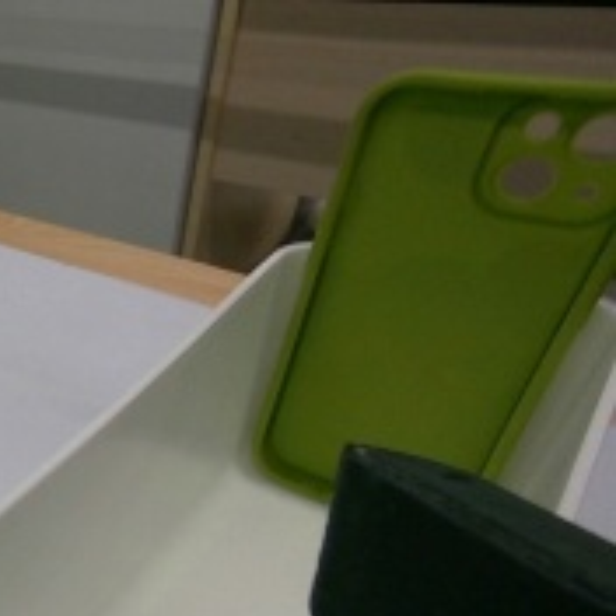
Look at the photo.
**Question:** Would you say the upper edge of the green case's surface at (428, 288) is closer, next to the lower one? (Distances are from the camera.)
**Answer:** Yes.

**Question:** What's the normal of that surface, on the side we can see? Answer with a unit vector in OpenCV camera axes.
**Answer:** (-0.21, 0.27, -0.94)

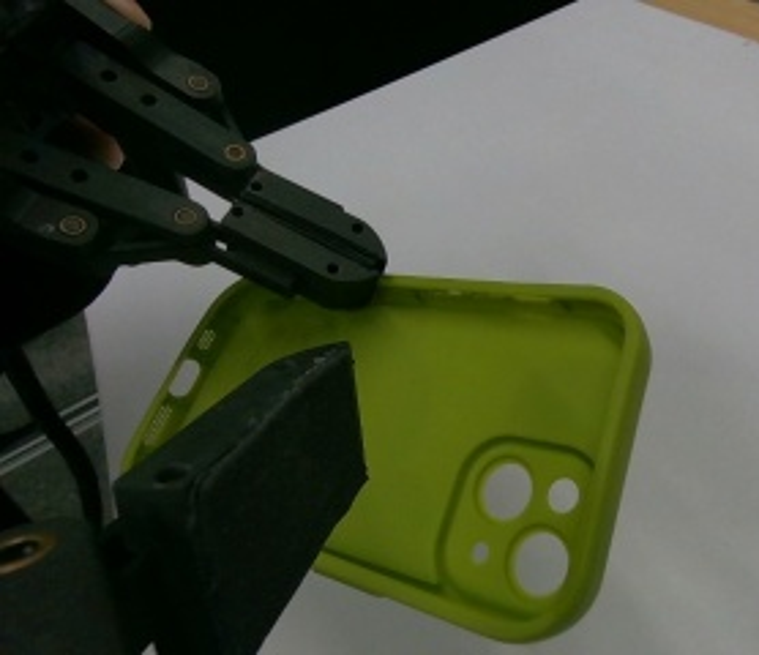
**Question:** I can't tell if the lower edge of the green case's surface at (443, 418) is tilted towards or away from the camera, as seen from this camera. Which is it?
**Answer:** Towards.

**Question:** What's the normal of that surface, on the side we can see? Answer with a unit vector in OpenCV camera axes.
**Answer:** (-0.63, -0.42, -0.66)

